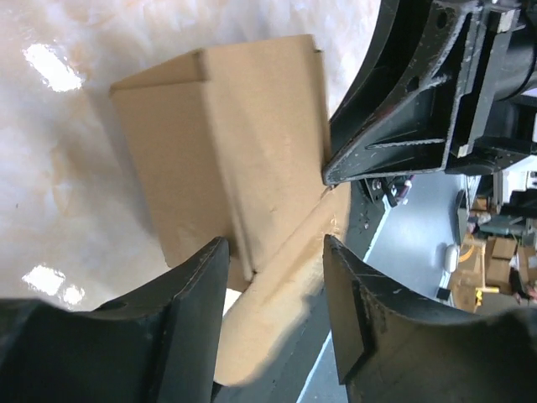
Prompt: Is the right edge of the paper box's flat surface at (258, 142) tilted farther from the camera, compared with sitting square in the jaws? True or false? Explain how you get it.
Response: Normal (right, down, forward): x=0.82, y=0.07, z=-0.57
Line between the fingertips: x=1.00, y=0.00, z=-0.03
Result: True

